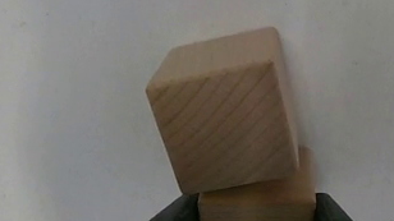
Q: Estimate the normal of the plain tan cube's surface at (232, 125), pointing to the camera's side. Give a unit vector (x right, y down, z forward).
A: (-0.10, 0.51, -0.86)
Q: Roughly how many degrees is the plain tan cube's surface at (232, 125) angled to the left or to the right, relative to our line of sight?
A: left by 3 deg
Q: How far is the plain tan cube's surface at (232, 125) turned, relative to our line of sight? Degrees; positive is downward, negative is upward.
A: 32
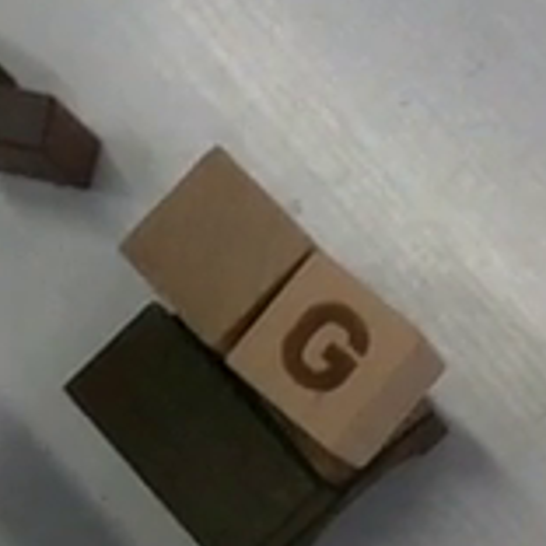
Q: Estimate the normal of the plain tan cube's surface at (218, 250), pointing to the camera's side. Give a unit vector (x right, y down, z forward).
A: (-0.28, -0.26, -0.92)
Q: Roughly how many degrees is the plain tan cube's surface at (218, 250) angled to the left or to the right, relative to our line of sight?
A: left by 19 deg
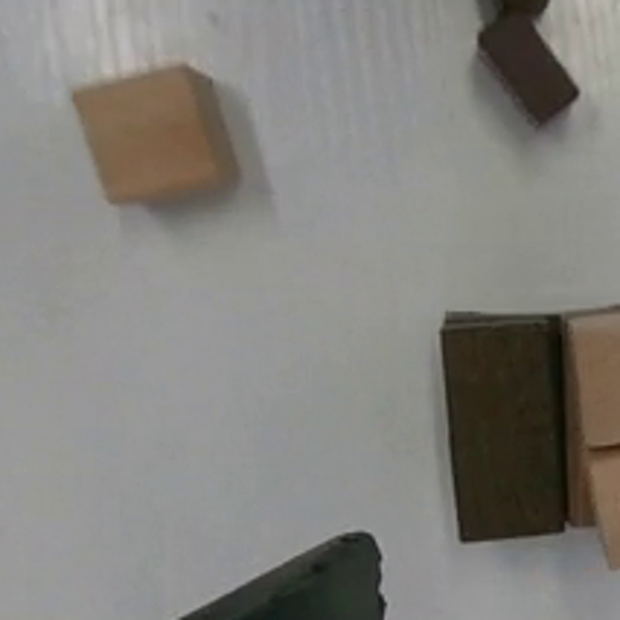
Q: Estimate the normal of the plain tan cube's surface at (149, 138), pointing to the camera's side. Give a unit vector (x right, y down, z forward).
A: (-0.08, 0.08, -0.99)
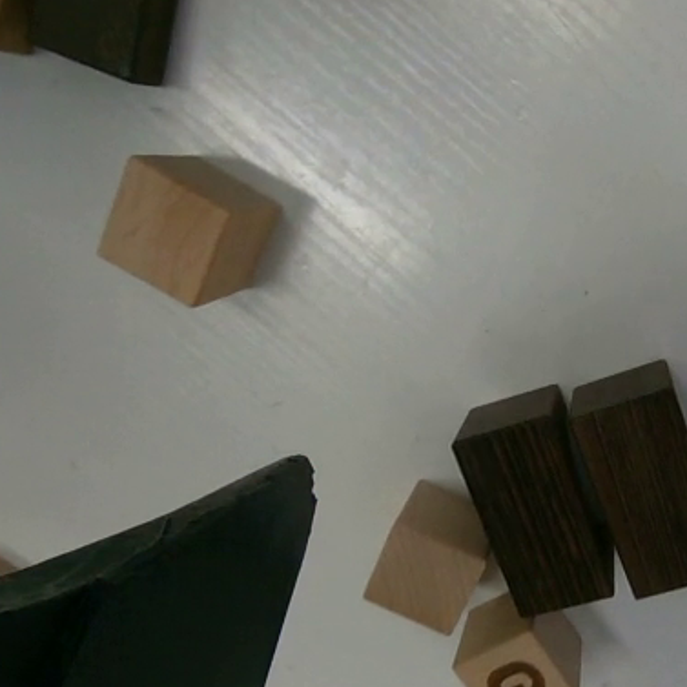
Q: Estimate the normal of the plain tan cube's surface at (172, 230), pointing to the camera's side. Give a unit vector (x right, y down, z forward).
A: (-0.34, 0.22, -0.91)
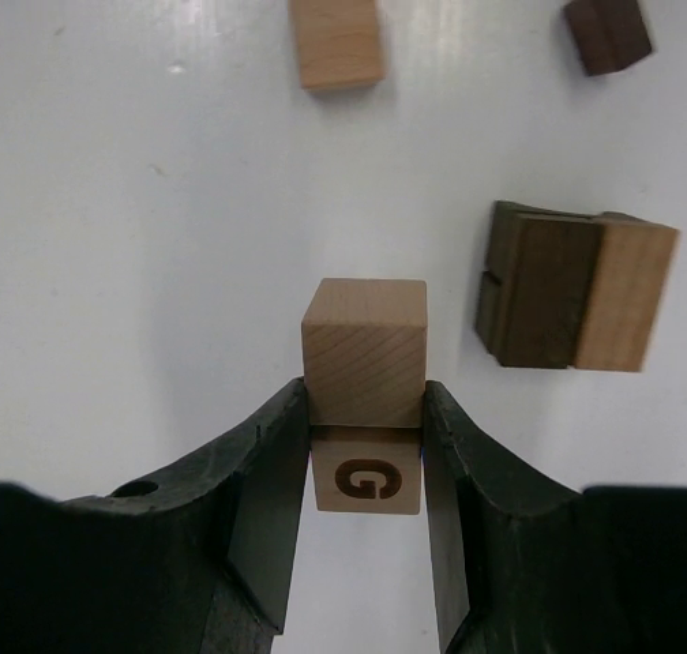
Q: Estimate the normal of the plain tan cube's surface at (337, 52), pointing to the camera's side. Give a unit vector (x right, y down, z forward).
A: (0.02, 0.36, -0.93)
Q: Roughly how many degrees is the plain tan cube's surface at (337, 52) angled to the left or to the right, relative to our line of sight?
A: right by 1 deg
